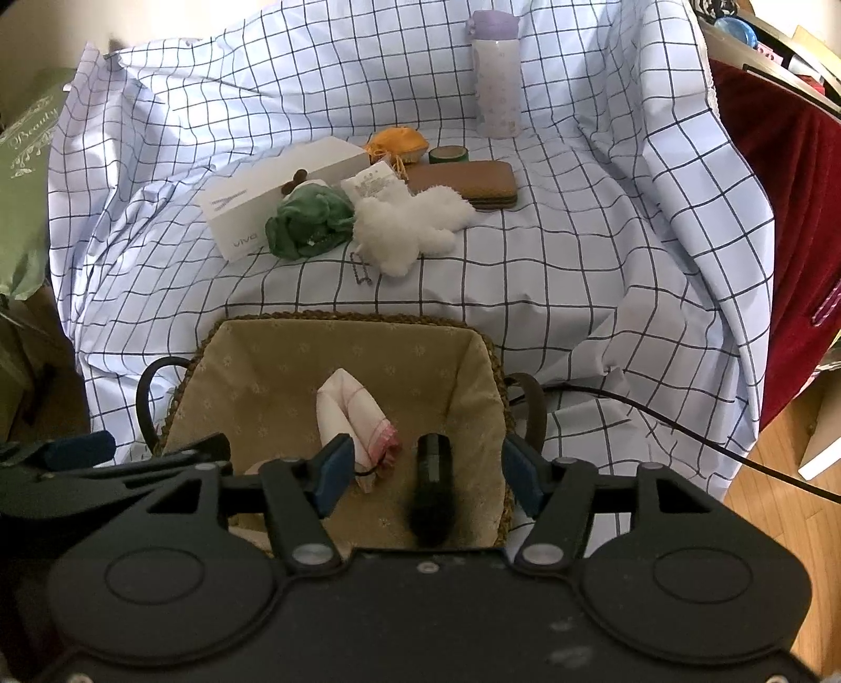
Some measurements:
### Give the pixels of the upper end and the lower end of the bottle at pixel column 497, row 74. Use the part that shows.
column 491, row 10 and column 502, row 139

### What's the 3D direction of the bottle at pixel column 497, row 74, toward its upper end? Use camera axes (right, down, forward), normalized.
x=-0.16, y=-0.65, z=-0.74

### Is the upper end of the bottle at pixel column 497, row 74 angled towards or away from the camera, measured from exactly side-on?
Towards.

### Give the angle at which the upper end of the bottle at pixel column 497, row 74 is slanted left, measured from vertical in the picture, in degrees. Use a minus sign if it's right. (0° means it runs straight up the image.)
5

